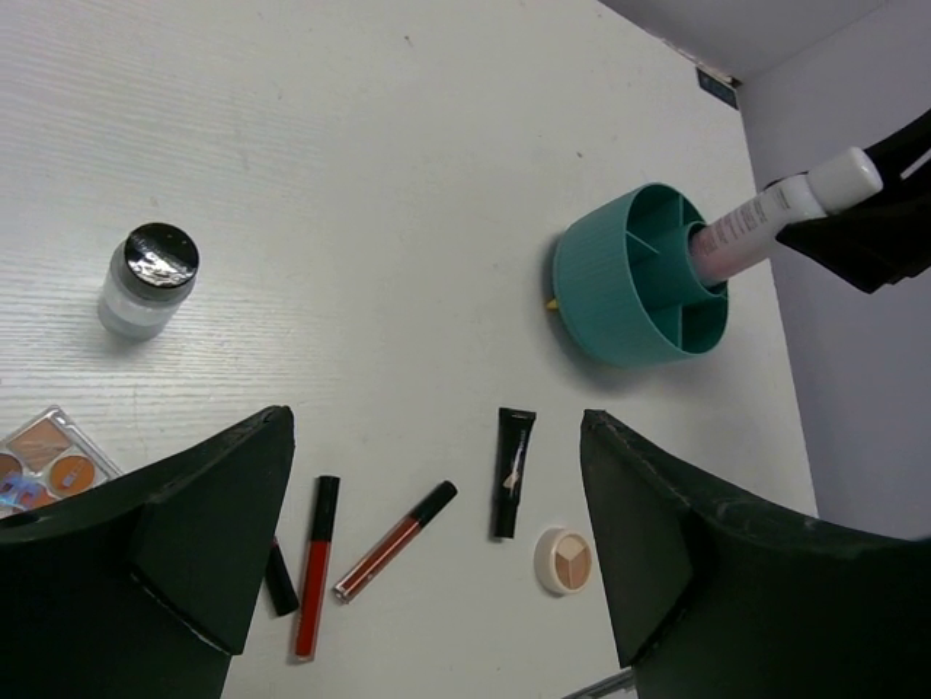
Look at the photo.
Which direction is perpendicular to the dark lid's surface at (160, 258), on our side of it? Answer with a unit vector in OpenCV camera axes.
[0.65, -0.20, -0.73]
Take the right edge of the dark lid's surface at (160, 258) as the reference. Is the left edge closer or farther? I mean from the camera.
Closer
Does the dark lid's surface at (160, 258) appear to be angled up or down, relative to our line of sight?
Up
